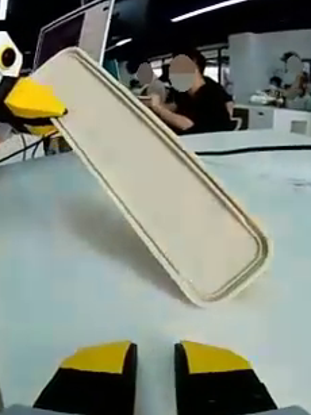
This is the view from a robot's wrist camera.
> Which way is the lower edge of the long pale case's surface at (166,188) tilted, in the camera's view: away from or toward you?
Toward me.
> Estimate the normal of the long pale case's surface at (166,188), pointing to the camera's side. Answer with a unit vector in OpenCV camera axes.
x=-0.15, y=-0.22, z=-0.96
